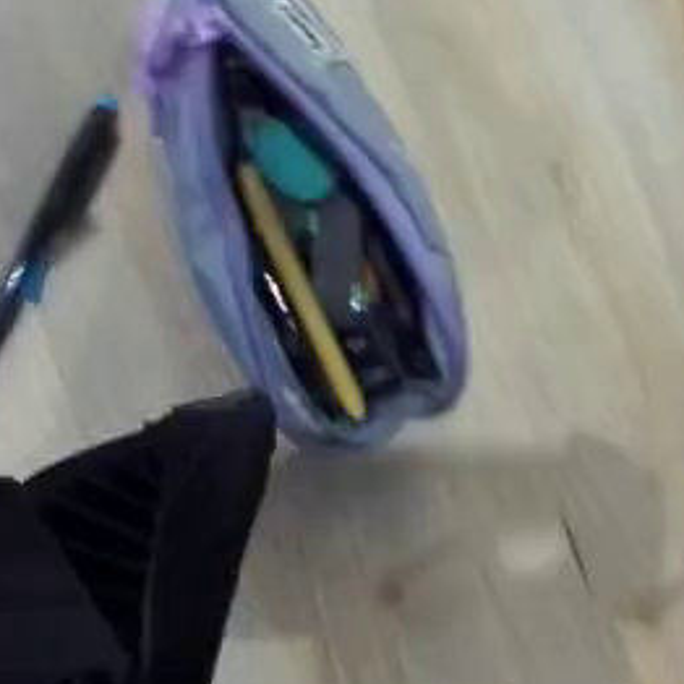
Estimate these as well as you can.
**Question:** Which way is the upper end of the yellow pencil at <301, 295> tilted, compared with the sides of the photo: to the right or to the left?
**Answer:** left

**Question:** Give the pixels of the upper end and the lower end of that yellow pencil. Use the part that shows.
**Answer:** <240, 166> and <360, 420>

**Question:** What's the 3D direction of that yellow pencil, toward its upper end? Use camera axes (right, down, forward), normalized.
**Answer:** [-0.42, -0.90, -0.05]

